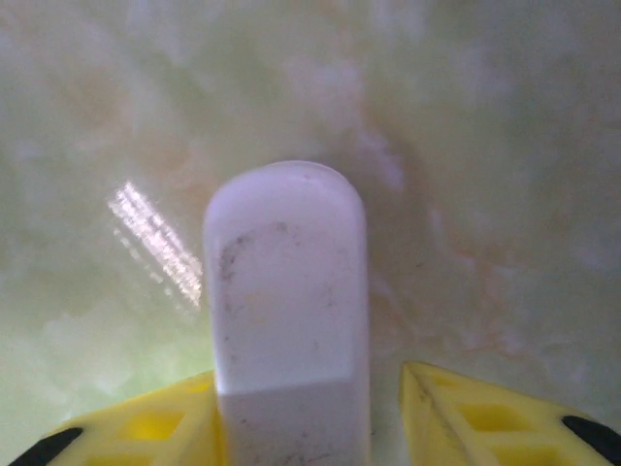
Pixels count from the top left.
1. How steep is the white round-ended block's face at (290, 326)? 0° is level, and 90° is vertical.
8 deg
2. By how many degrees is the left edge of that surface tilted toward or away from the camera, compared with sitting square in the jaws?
4 deg toward
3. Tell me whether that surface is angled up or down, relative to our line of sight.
down
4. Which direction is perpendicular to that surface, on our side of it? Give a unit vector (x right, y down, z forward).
[0.06, 0.13, -0.99]
